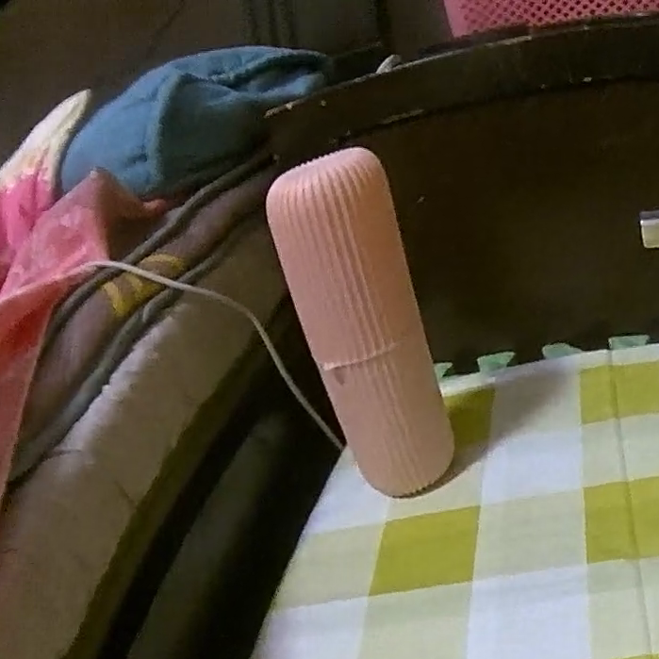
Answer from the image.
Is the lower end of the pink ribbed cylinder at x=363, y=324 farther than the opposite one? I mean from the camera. yes
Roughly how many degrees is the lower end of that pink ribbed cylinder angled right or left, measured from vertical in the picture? 18 degrees right
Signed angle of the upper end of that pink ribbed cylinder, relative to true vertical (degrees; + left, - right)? 0
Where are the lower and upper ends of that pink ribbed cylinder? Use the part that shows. x=423, y=488 and x=313, y=160
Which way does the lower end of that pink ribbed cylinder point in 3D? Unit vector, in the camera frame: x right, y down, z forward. (0.36, 0.86, 0.37)
